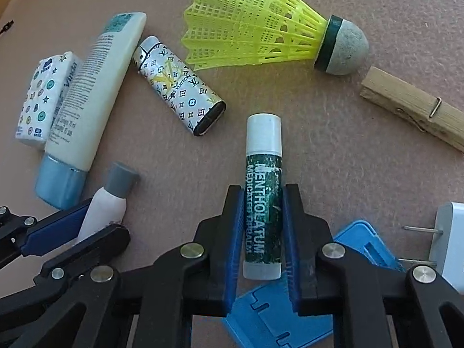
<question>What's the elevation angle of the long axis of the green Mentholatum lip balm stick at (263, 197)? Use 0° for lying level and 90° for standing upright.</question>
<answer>1 deg</answer>
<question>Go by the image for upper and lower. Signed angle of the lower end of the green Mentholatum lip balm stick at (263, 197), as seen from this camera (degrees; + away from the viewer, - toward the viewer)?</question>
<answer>-5</answer>
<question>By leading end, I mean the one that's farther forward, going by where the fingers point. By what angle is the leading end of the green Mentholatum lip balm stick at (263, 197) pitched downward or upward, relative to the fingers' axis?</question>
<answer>55 deg upward</answer>
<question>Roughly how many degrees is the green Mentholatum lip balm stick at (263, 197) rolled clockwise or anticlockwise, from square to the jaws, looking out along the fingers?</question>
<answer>0 deg</answer>
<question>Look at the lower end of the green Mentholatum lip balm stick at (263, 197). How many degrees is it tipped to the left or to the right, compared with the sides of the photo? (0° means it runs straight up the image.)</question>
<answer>0 deg</answer>
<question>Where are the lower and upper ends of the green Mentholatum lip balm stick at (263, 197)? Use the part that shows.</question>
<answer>(263, 280) and (263, 113)</answer>
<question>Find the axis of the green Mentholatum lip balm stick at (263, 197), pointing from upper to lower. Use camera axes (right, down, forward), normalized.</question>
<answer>(-0.03, 0.99, -0.16)</answer>
